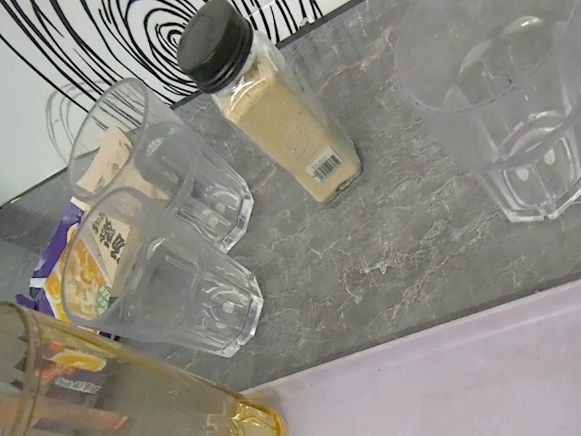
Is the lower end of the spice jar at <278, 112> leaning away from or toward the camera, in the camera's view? Away from the camera
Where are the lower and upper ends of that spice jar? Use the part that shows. <348, 186> and <190, 19>
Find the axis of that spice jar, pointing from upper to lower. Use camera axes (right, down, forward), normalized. [0.68, 0.51, 0.53]
